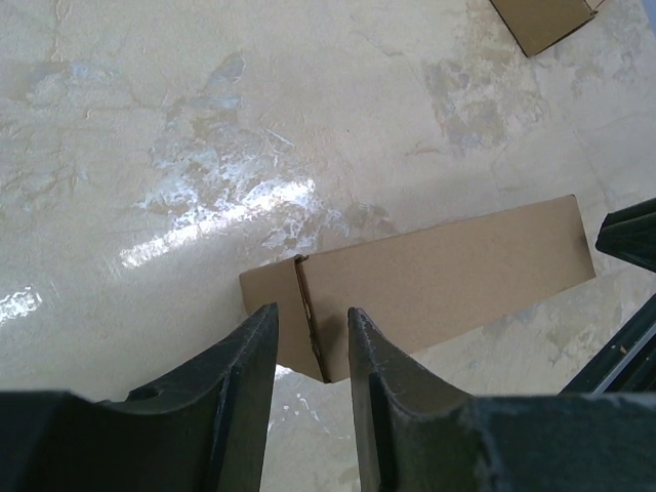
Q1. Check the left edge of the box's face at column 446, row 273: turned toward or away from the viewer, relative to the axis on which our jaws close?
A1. Toward

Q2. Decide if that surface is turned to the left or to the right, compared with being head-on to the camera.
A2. Right

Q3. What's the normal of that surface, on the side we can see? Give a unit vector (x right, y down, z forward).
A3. [0.42, -0.16, -0.90]

